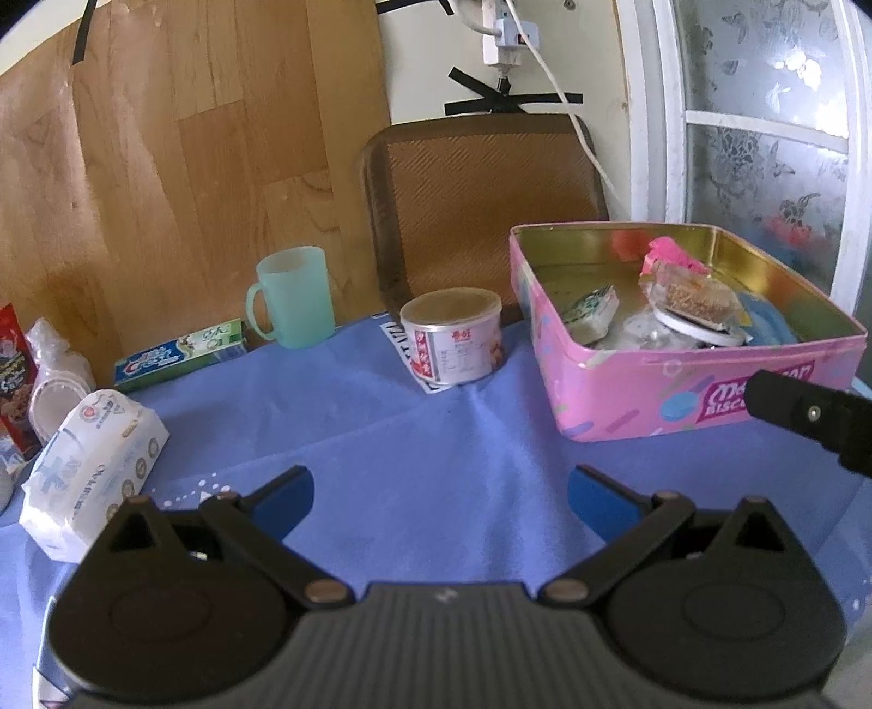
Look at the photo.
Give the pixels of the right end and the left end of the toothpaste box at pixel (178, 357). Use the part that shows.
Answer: (245, 334) and (113, 382)
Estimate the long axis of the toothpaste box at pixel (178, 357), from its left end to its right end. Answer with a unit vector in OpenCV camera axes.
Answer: x=0.93, y=-0.27, z=0.25
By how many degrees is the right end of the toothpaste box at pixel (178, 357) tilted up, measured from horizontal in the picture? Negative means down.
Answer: 20
